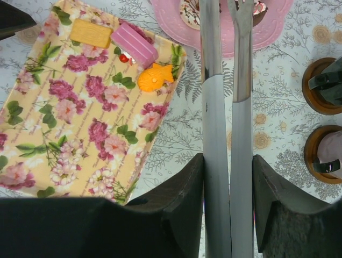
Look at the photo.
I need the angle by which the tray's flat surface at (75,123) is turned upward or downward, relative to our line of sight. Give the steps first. Normal (right, down, forward): [-0.07, -0.06, -1.00]
Result: upward by 5 degrees
